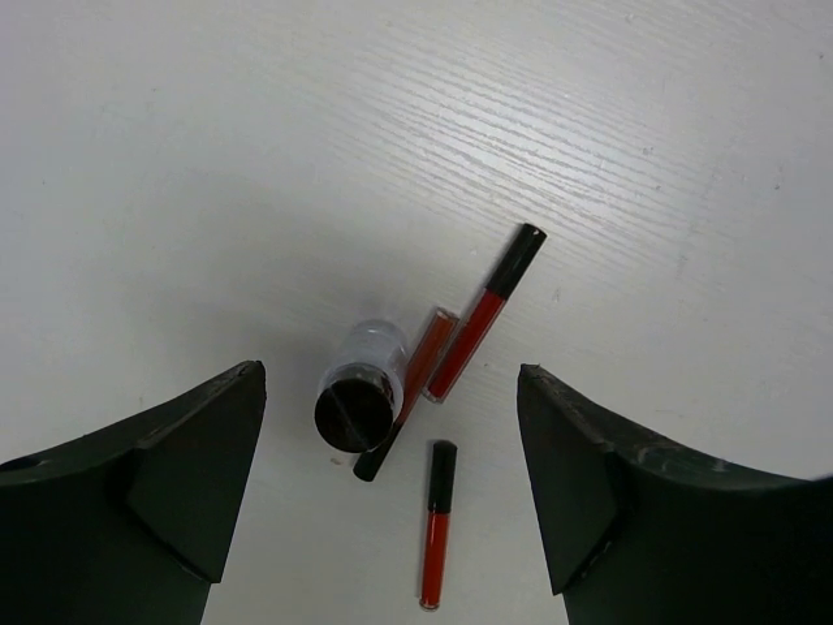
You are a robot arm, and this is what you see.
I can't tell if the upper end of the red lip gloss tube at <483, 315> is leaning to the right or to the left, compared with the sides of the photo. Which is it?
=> Right.
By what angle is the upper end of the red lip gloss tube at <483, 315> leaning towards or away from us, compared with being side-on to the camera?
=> Towards by 9°.
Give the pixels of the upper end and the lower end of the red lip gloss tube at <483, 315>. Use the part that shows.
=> <536, 227> and <431, 400>
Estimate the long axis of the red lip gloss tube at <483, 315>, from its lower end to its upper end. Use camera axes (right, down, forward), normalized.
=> [0.49, -0.85, -0.22]
